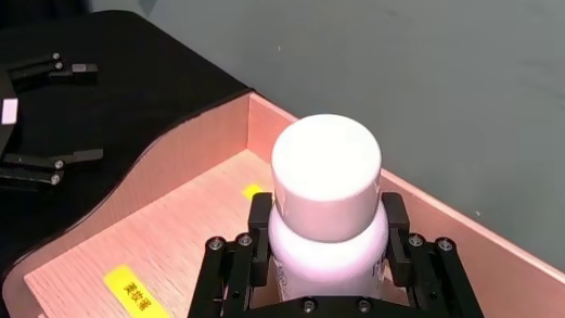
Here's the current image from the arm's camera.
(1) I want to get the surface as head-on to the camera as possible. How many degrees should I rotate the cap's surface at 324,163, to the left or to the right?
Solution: Turn it 3° to the right
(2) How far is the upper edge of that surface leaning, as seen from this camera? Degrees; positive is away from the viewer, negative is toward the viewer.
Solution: 41
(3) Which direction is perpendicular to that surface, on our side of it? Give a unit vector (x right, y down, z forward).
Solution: (-0.10, -0.67, -0.74)
